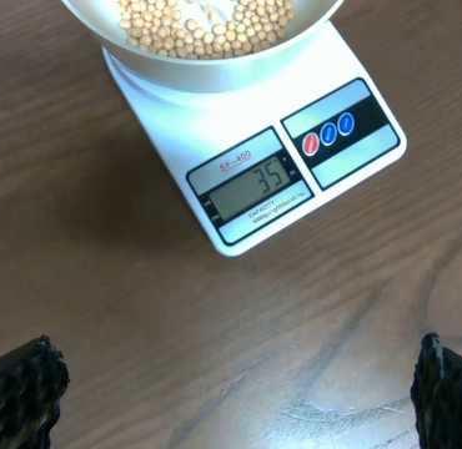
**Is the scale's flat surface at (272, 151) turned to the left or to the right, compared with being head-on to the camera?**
Right

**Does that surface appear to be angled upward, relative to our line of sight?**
Yes

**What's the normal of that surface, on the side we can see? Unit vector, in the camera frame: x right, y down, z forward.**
(0.08, -0.09, -0.99)

